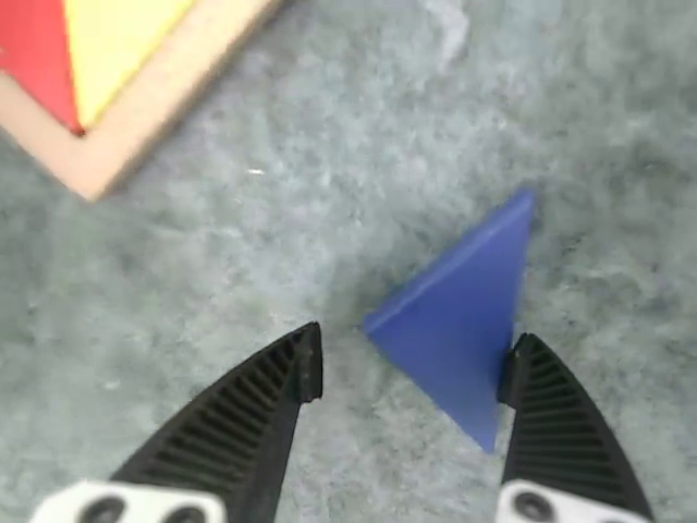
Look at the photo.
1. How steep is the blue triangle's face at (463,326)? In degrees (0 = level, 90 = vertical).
1 degree
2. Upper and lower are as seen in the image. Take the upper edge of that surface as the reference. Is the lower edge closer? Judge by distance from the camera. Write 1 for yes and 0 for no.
0
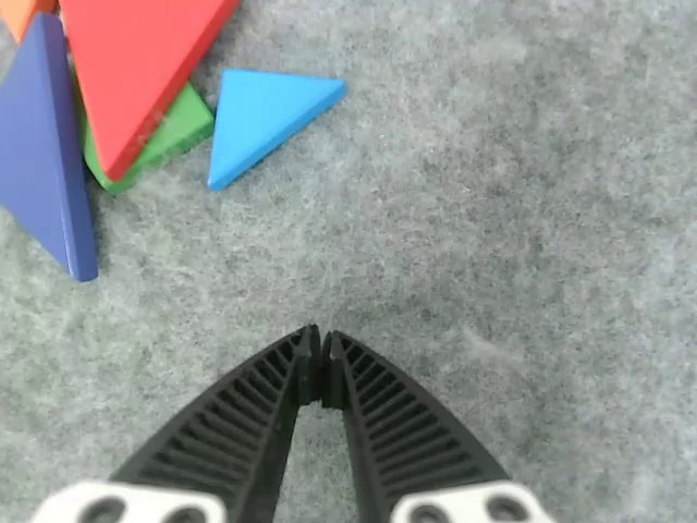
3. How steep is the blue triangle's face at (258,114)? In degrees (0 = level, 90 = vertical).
4 degrees
